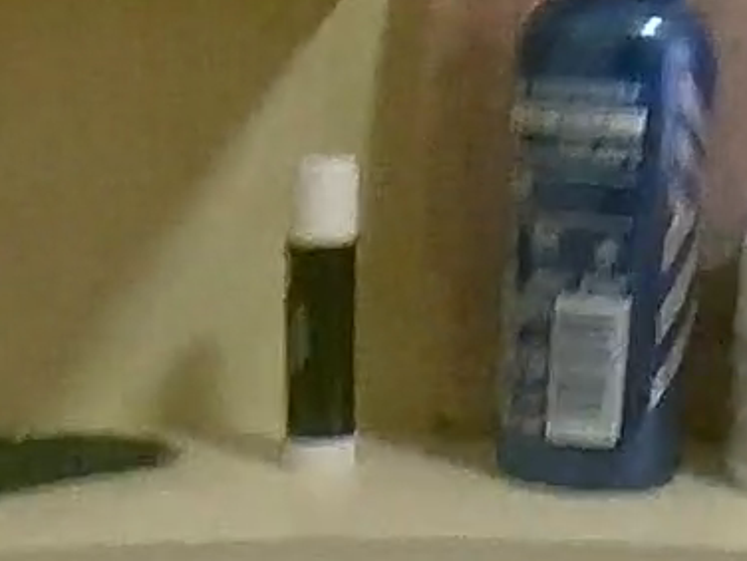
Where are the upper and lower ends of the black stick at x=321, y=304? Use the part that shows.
x=329, y=154 and x=315, y=456
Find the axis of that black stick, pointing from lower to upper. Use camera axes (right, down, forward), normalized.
(0.05, -0.99, -0.16)
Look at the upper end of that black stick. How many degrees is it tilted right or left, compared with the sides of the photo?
Right by 3°
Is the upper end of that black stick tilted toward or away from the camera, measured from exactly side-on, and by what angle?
Toward the camera by 10°
